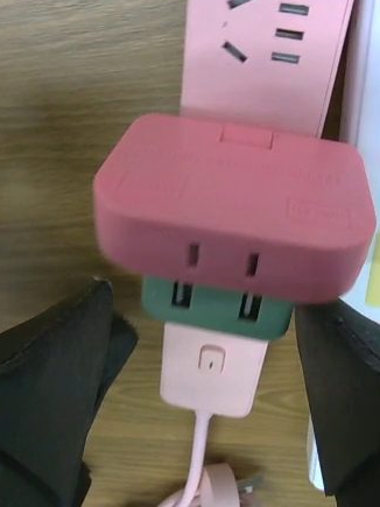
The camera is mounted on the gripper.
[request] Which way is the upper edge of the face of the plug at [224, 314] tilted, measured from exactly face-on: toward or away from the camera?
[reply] toward
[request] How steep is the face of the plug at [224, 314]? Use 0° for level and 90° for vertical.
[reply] 3 degrees
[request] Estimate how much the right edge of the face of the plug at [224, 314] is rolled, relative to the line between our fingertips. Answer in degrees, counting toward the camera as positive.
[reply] 7
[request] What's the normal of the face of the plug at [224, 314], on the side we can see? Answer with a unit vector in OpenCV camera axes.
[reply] x=-0.17, y=0.53, z=-0.83
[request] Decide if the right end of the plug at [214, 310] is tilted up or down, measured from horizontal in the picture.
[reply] down
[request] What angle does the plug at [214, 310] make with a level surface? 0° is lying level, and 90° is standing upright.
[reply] 1 degree
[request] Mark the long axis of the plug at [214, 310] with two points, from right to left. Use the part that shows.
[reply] [289, 326] and [140, 293]
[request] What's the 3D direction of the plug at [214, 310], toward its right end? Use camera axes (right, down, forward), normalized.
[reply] x=0.97, y=0.21, z=-0.08
